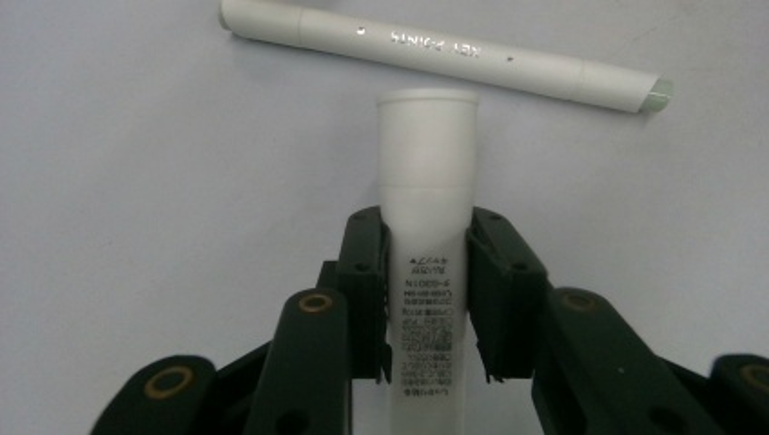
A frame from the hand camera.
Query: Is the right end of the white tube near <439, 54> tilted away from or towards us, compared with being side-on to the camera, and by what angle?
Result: 0°
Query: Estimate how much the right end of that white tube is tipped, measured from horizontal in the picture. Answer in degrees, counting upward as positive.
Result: -10
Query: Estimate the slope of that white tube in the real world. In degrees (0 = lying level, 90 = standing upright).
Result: 0°
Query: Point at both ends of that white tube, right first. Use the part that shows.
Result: <670, 96> and <220, 15>
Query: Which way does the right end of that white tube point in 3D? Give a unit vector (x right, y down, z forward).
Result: [0.98, 0.20, -0.05]
